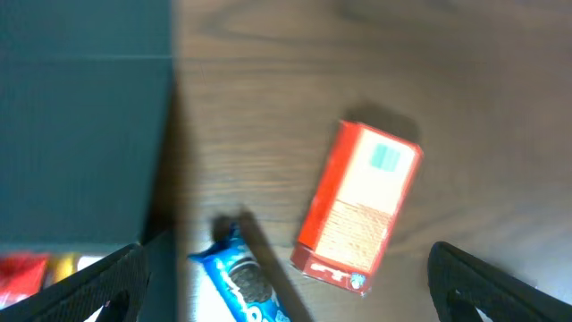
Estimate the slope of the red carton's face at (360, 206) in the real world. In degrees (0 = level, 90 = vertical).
4°
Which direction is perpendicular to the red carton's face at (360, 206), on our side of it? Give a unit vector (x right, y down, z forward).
x=-0.02, y=0.00, z=-1.00
